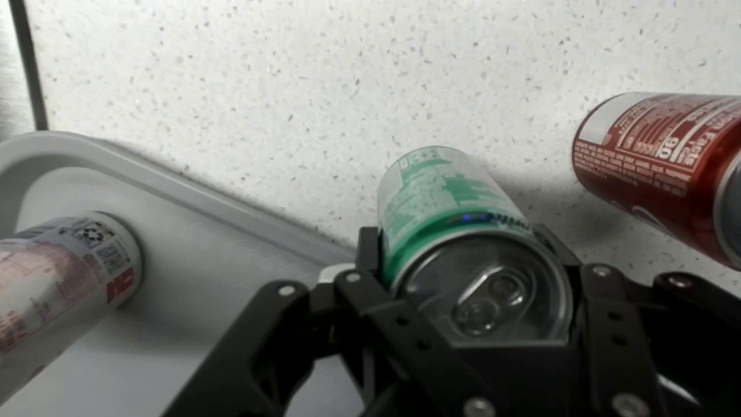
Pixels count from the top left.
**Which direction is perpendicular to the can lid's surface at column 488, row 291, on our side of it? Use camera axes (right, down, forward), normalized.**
x=-0.01, y=0.32, z=-0.95

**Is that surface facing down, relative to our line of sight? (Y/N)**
Y

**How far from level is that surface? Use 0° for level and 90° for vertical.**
4°.

